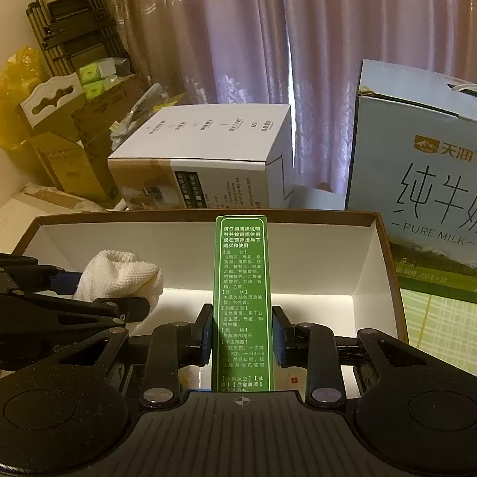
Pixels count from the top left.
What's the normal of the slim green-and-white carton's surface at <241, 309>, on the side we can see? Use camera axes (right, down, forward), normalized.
x=-0.03, y=-0.49, z=-0.87
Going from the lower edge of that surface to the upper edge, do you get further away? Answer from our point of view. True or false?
true
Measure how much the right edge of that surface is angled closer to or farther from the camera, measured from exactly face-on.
closer by 1 degree
